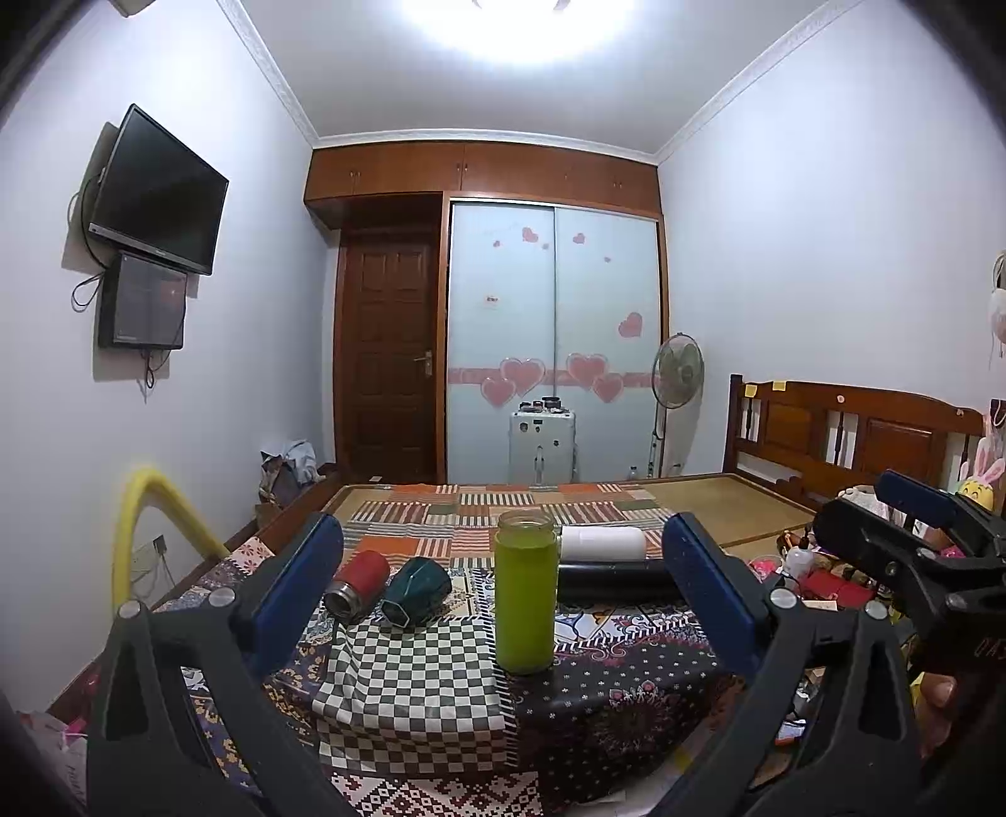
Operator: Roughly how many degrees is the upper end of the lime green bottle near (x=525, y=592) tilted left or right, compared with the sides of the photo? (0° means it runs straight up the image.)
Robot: 2 degrees right
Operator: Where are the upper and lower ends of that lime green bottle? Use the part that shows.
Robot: (x=527, y=508) and (x=522, y=674)
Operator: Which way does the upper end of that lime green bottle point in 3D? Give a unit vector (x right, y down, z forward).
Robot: (0.00, -1.00, -0.02)
